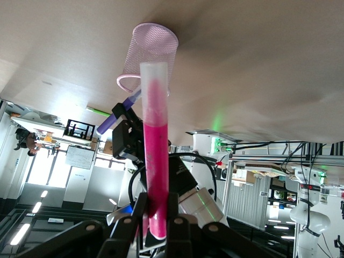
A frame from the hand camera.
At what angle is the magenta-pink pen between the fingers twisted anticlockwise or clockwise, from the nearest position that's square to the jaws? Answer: 0°
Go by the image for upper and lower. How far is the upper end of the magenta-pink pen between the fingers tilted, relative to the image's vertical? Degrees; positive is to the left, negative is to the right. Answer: 2
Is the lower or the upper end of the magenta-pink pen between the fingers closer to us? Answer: Upper
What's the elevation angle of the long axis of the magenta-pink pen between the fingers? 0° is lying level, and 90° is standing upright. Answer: 57°
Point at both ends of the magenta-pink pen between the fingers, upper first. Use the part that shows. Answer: (153,62) and (159,239)
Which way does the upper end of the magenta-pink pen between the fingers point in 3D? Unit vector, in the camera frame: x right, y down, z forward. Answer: [-0.01, -0.94, -0.33]
